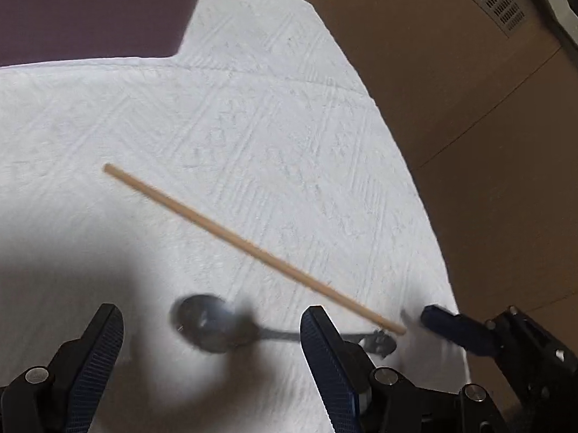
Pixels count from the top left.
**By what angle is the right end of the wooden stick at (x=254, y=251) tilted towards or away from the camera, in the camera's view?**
away by 18°

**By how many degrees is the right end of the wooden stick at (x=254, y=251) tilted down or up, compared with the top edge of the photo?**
down by 29°

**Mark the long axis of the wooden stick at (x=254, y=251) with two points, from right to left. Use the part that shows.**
(x=404, y=334) and (x=104, y=166)

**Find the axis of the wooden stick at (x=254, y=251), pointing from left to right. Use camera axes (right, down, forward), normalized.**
(0.83, 0.49, 0.27)

